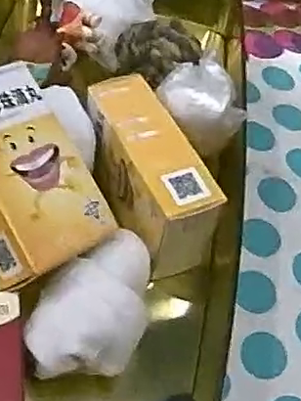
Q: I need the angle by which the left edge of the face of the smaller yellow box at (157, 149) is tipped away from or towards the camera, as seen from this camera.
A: 10 degrees towards the camera
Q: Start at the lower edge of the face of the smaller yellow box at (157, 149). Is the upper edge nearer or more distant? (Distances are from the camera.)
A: more distant
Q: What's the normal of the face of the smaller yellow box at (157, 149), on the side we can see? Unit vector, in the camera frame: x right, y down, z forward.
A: x=0.13, y=-0.59, z=-0.79
